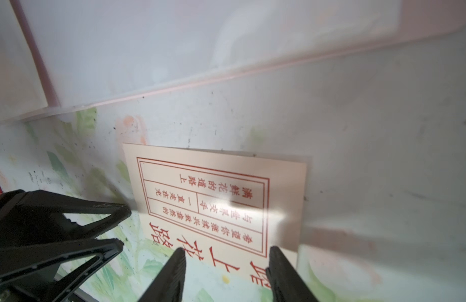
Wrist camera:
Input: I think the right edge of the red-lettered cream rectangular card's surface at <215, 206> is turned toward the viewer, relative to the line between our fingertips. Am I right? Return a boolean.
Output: true
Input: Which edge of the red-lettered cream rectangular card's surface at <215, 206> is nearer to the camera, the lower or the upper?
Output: upper
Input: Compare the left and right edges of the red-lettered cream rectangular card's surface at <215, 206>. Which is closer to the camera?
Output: right
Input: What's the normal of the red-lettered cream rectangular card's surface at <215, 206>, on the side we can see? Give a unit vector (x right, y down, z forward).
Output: x=-0.39, y=0.30, z=-0.87
